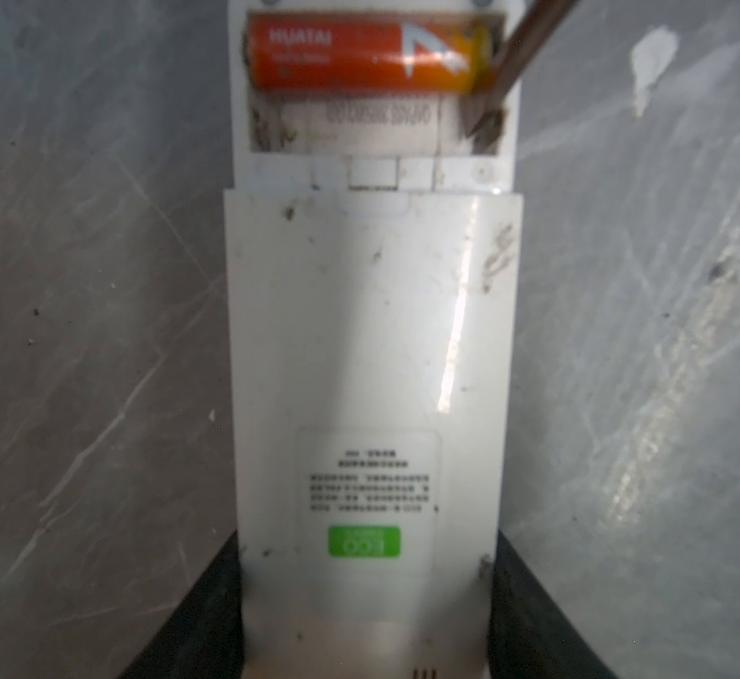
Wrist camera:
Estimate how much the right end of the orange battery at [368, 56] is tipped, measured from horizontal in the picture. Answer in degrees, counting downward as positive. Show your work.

Ends: right [491, 60]; left [245, 53]
Result: 2

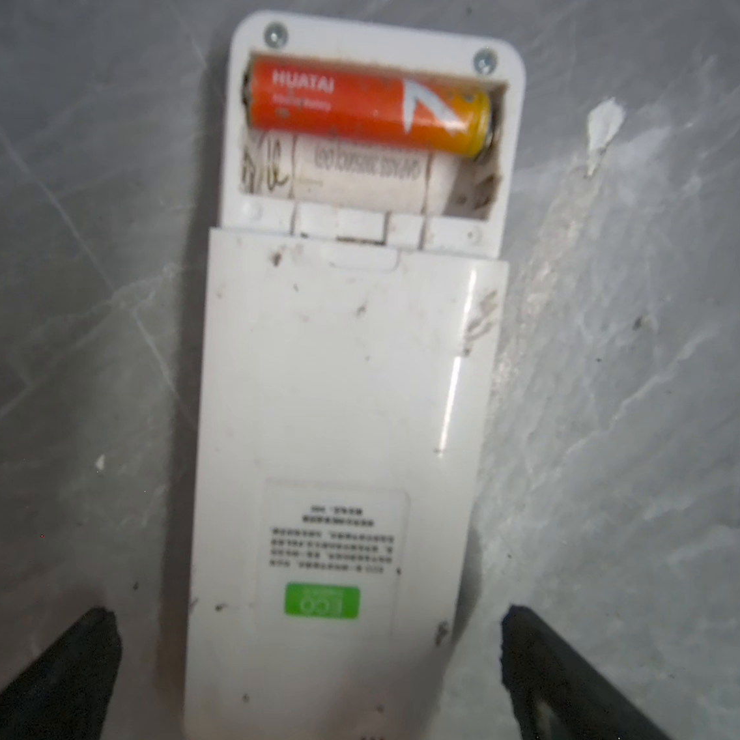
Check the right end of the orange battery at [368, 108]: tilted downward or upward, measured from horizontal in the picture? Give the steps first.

Ends: right [494, 128]; left [245, 88]
Result: down

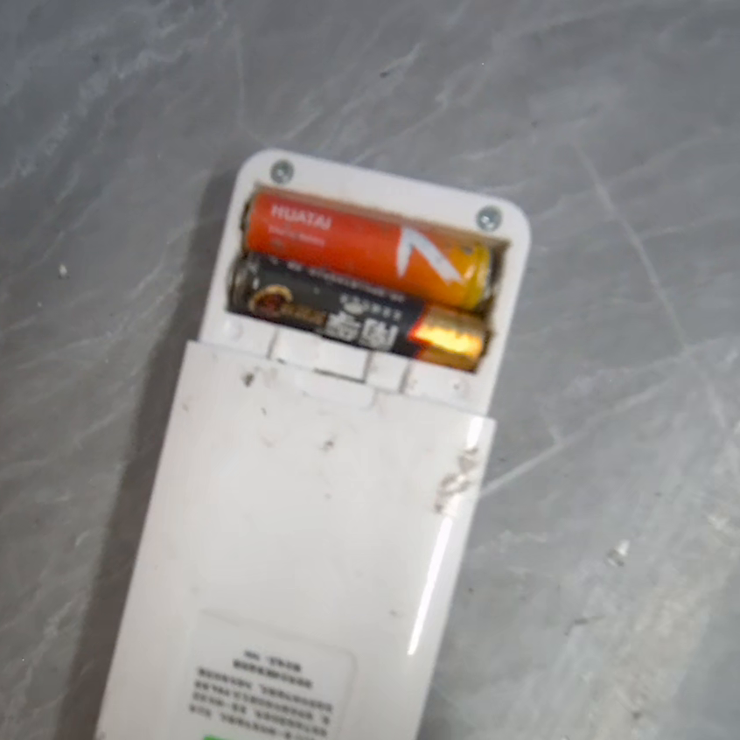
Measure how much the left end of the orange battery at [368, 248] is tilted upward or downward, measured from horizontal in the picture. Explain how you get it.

Ends: left [246, 214]; right [493, 283]
Result: up by 16°

